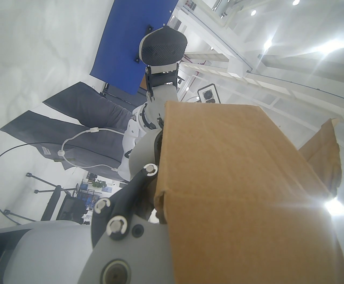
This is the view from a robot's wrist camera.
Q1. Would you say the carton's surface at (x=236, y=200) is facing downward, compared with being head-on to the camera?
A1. no

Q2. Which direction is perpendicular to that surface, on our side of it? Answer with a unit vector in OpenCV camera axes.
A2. x=0.05, y=-0.64, z=-0.77

